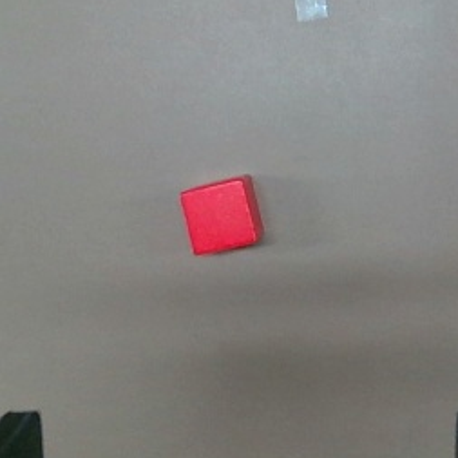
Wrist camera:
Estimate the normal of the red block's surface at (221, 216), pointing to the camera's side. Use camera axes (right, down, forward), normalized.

(-0.15, 0.14, -0.98)

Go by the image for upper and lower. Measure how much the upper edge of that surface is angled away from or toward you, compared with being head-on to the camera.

Toward me by 7 degrees

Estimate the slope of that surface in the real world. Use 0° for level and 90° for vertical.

0 degrees

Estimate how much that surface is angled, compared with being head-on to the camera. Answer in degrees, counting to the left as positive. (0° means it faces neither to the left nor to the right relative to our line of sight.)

9

